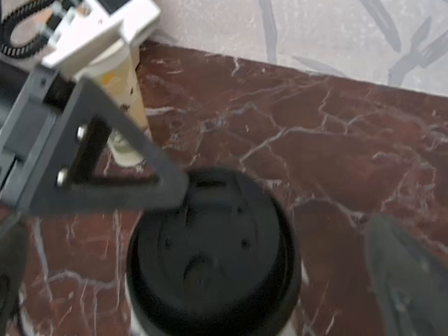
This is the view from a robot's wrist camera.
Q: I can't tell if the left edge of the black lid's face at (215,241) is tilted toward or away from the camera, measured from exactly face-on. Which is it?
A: Away from the camera
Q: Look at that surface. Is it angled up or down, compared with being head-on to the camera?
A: Up
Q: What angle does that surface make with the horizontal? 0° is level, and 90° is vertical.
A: 6 degrees
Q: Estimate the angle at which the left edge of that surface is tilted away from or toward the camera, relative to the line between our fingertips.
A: 13 degrees away from the camera
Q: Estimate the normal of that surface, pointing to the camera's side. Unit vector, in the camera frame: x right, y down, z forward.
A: x=-0.17, y=-0.60, z=-0.78
